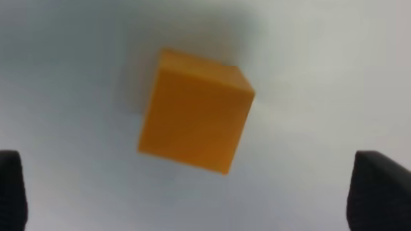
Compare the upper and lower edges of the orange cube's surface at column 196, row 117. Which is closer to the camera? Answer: Upper
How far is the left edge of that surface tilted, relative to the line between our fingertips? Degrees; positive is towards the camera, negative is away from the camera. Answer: -1
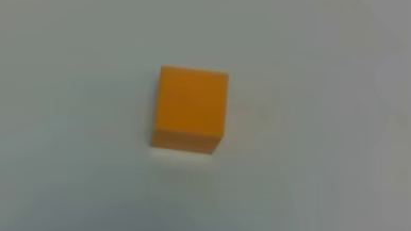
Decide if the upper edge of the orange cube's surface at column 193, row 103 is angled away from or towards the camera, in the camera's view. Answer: Away
